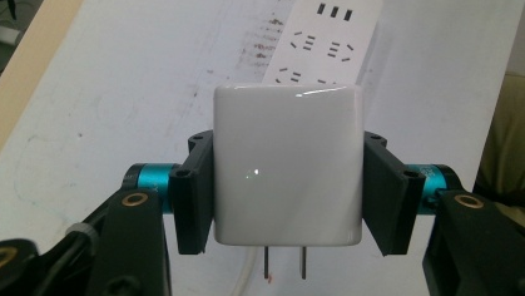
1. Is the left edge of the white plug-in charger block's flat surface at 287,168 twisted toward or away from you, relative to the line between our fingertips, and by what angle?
3° away
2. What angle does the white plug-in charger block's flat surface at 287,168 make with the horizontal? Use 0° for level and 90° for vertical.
16°
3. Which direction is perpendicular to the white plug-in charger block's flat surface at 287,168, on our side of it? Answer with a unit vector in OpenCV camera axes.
(-0.04, 0.04, -1.00)
